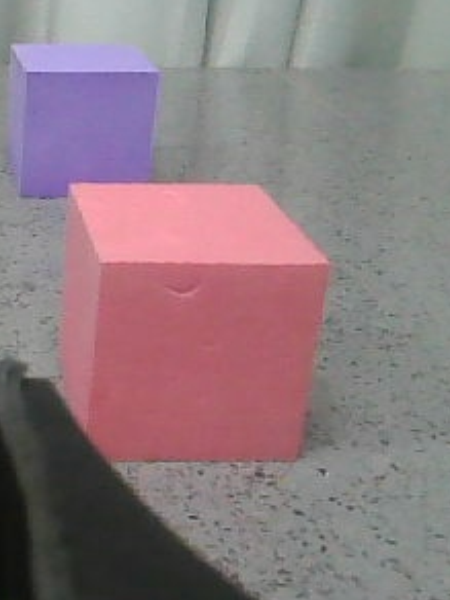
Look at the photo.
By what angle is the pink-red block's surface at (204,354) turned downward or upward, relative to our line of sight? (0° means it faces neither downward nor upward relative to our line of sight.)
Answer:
down by 31 degrees
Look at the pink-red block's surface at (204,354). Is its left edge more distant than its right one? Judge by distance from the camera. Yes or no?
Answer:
no
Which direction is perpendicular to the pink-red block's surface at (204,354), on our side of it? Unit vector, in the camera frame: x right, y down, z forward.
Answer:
x=0.23, y=0.46, z=-0.86
